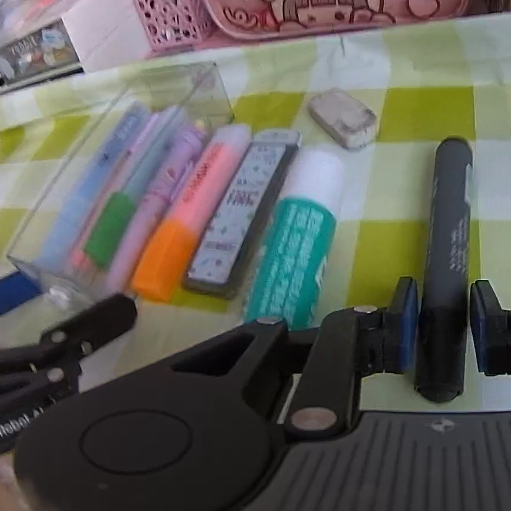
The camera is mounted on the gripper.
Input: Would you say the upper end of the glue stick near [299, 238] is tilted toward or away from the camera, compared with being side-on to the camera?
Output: away
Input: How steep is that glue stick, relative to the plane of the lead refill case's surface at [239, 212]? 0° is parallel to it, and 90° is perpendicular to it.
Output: 2°
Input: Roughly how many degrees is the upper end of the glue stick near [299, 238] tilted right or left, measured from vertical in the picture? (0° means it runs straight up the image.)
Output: right by 17°
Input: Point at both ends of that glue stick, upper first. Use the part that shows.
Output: [329, 146] and [273, 331]
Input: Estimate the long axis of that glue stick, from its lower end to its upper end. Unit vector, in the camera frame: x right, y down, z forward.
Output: [0.30, -0.81, 0.51]
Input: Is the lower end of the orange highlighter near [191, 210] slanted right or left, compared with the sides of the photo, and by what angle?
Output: left by 28°
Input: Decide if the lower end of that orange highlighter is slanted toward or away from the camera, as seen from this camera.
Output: toward
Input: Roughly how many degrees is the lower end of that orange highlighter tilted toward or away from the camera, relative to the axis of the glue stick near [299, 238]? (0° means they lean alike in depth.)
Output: away by 5°
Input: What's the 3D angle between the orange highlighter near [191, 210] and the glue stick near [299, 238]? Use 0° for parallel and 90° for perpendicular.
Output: 5°
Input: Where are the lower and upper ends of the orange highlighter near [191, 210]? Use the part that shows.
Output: [147, 301] and [242, 122]
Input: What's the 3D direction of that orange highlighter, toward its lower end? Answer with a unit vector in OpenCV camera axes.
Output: [-0.35, 0.83, -0.43]
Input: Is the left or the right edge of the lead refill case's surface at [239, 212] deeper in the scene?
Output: left
